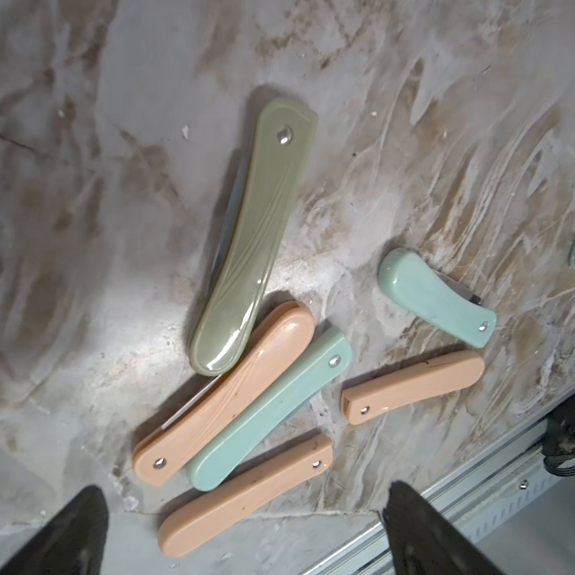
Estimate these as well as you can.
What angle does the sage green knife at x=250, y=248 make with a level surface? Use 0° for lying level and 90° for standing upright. 1°
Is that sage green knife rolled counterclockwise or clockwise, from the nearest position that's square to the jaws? Clockwise
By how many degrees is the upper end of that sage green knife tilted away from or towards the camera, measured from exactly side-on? Towards the camera by 5°
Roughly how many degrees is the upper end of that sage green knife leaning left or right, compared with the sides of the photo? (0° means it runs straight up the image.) Right by 19°
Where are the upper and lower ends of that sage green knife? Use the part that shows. x=300, y=103 and x=206, y=376
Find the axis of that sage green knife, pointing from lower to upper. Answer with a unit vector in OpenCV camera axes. [0.37, -0.92, -0.13]
